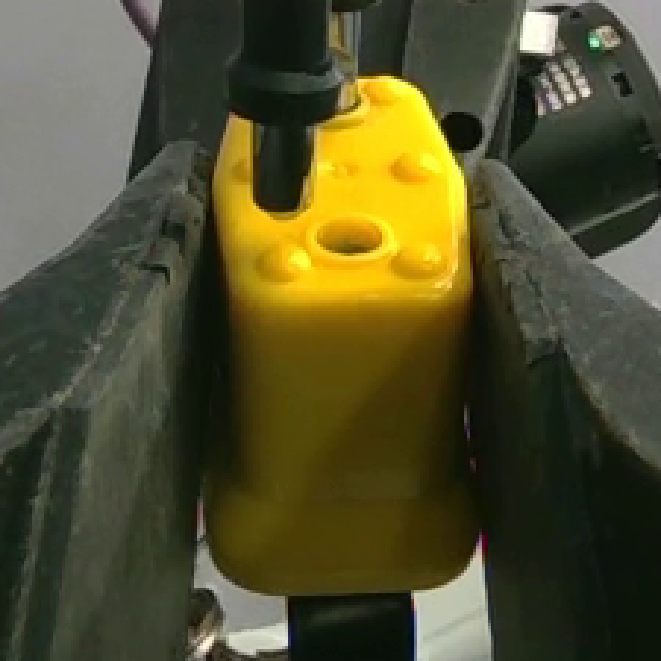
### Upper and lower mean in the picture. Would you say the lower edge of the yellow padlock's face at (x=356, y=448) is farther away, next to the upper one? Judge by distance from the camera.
Yes

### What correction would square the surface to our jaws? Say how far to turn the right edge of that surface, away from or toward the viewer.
Turn it 4° toward the viewer

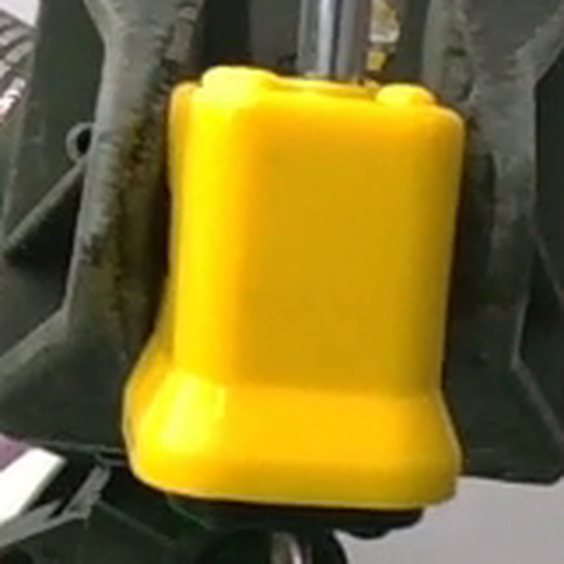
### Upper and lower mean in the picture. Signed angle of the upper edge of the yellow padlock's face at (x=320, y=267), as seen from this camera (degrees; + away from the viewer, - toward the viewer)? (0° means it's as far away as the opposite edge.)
-6

